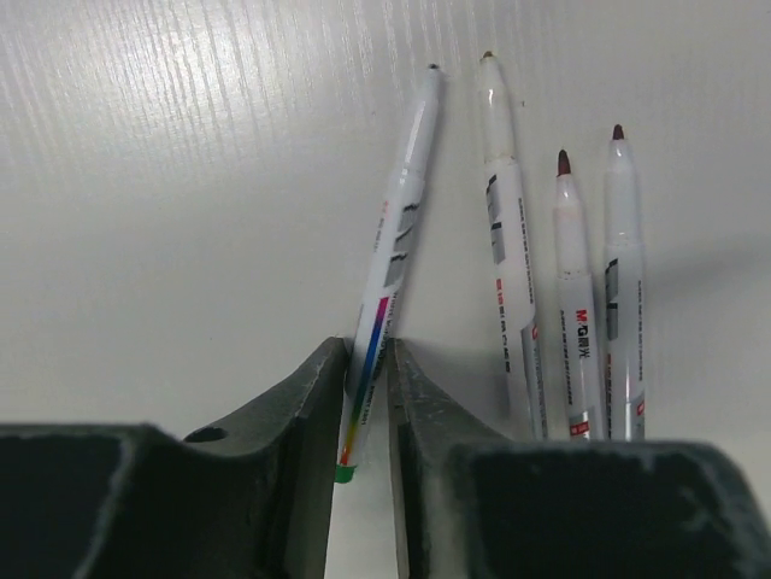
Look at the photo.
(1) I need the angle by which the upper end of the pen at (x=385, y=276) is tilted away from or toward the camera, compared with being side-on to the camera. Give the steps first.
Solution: Ends: upper (x=433, y=64); lower (x=340, y=482)
Axis, lower to upper (right, down, forward): (0.22, -0.96, -0.16)
Result: Toward the camera by 9 degrees.
